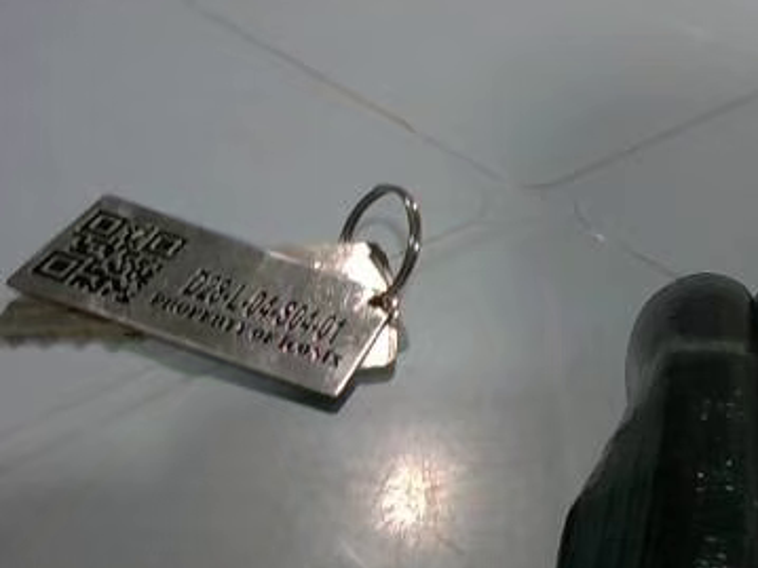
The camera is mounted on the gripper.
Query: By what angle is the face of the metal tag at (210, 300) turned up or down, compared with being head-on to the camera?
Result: up by 43°
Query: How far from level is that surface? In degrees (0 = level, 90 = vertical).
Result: 6°
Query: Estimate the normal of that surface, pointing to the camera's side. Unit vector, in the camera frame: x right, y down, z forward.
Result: x=0.01, y=-0.69, z=-0.73
